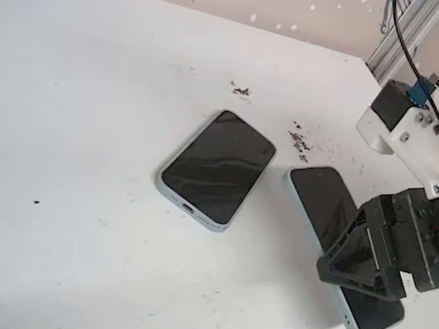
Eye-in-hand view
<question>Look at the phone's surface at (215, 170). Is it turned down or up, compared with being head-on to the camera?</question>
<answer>up</answer>
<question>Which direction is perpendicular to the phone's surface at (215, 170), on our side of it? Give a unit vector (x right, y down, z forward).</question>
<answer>[0.44, -0.64, -0.63]</answer>
